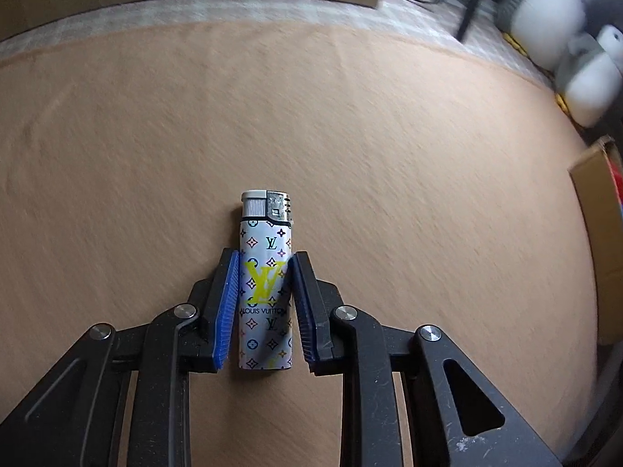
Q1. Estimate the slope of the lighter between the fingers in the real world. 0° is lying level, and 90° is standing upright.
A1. 1 deg

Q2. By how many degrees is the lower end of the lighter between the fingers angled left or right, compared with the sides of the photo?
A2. 0 deg

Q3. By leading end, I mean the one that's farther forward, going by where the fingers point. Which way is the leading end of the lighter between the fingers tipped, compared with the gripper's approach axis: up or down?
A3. Up

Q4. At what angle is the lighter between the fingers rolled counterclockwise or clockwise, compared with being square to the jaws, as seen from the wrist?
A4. 0 deg

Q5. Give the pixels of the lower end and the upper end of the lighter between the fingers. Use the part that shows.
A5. (266, 370) and (265, 190)

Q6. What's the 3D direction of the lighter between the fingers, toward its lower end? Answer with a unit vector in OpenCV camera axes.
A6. [0.05, 0.98, -0.21]

